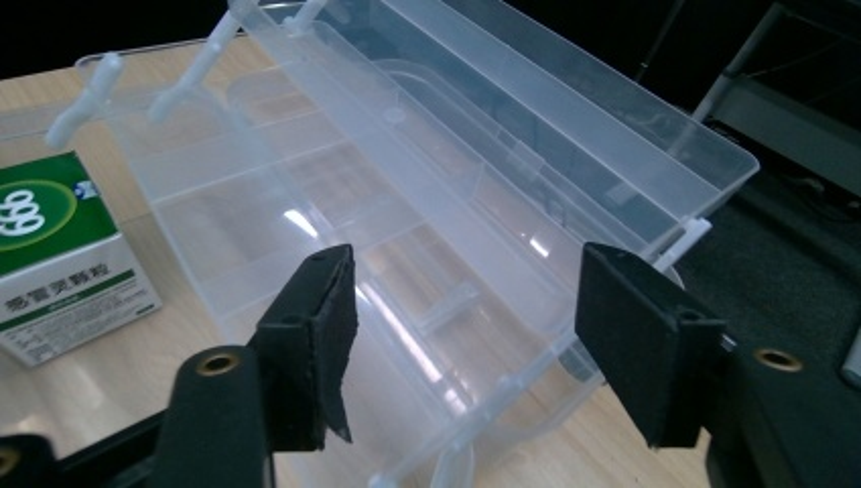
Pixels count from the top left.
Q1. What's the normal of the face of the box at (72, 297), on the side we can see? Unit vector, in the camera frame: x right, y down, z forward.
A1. [0.61, 0.65, -0.45]

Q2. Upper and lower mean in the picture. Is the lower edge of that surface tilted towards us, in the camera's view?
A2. No

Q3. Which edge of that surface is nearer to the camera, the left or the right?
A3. Left

